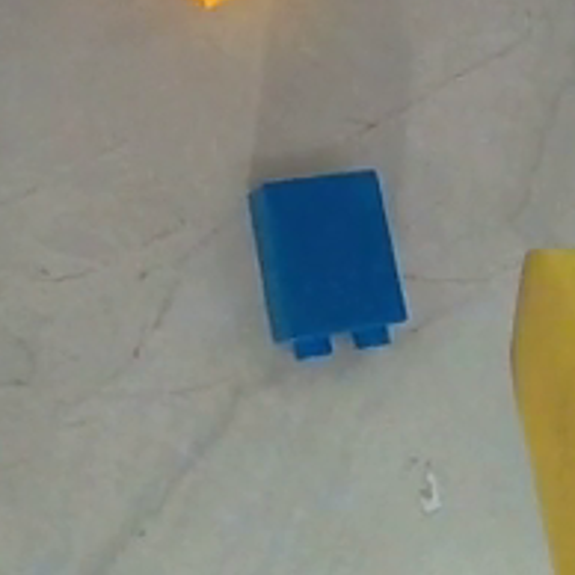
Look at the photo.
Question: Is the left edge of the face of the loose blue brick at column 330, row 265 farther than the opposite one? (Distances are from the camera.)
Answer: No

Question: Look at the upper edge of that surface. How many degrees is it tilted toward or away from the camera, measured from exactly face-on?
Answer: 6 degrees away from the camera

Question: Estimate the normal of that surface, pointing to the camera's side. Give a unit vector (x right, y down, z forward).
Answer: (0.28, -0.09, -0.96)

